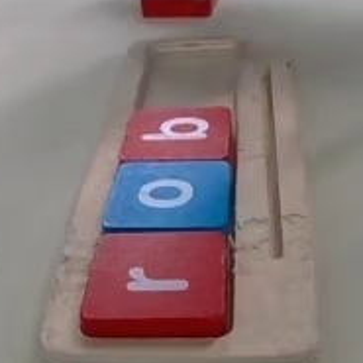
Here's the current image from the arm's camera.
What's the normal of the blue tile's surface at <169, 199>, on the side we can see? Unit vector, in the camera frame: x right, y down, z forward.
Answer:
[-0.09, -0.85, -0.53]
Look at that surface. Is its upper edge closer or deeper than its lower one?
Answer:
deeper
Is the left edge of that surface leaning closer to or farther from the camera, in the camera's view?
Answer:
farther
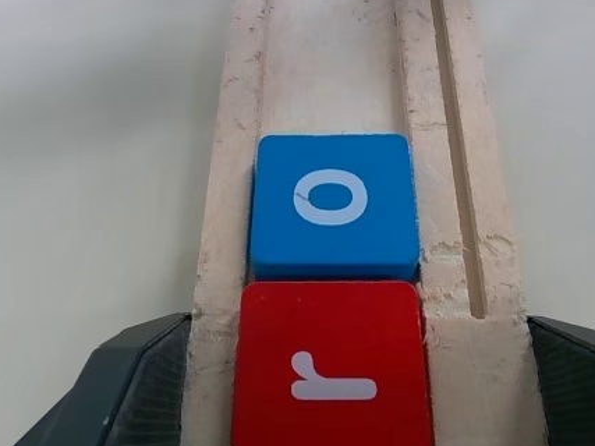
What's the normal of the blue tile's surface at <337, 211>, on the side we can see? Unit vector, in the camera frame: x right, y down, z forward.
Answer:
[0.13, -0.58, -0.80]
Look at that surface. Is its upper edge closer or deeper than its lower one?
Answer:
deeper
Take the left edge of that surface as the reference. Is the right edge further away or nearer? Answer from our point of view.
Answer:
further away
